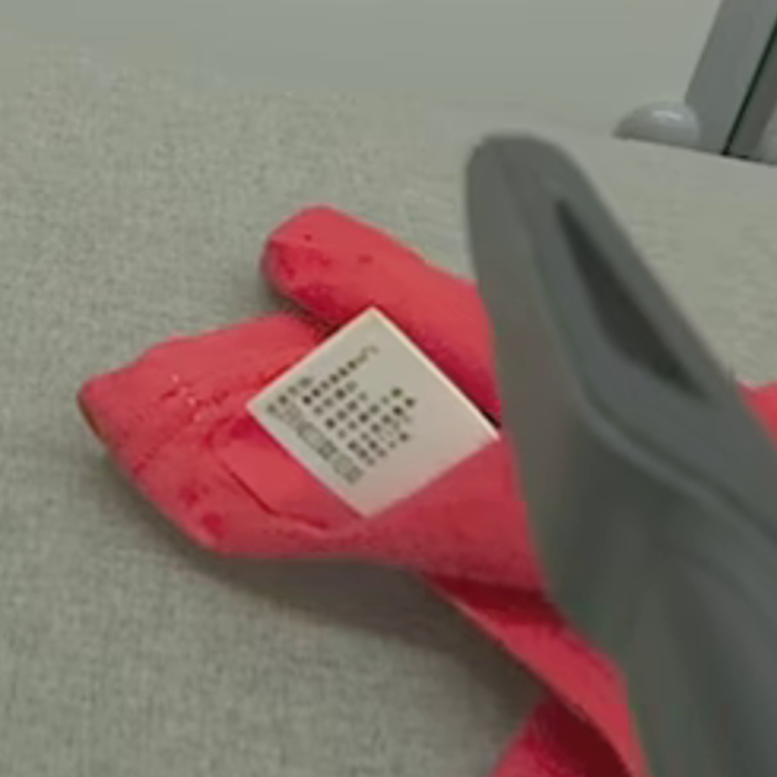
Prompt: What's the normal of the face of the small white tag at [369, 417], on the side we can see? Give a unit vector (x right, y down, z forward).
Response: x=-0.02, y=0.51, z=-0.86

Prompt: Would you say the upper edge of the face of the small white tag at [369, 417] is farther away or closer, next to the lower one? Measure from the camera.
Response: Closer

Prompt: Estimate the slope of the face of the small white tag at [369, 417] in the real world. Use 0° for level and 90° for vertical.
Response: 81 degrees

